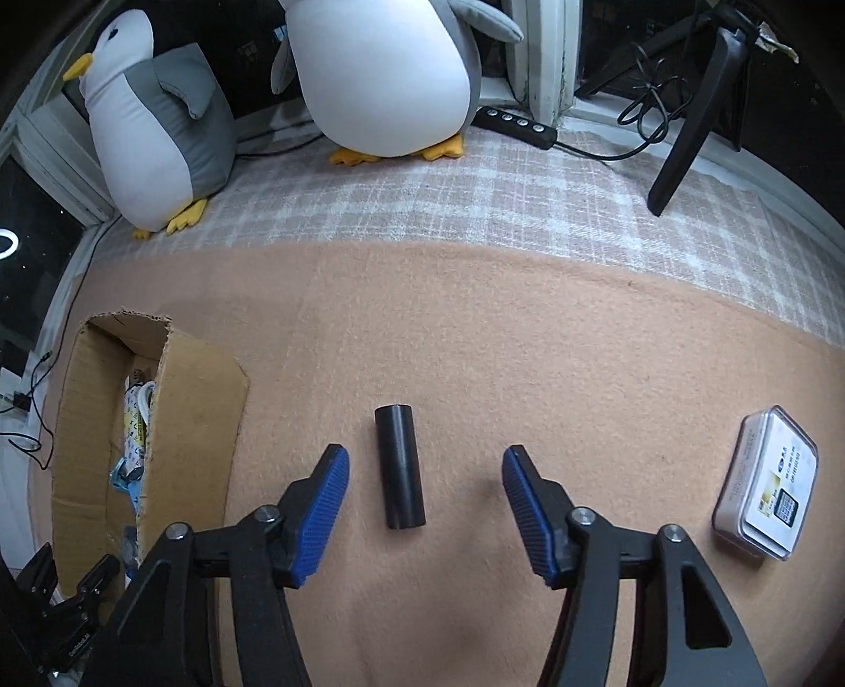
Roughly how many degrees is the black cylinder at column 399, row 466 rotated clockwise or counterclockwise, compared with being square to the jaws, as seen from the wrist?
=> 9 deg CCW
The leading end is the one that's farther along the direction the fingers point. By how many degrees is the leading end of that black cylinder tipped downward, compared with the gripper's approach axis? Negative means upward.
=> -58
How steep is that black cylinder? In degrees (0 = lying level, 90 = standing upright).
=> 2 deg
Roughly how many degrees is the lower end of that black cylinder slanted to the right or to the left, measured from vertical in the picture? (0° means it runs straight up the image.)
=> 7 deg right
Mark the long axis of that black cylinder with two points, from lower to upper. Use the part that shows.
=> column 408, row 528 and column 391, row 405
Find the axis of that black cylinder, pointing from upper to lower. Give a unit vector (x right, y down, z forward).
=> [0.13, 0.92, -0.37]
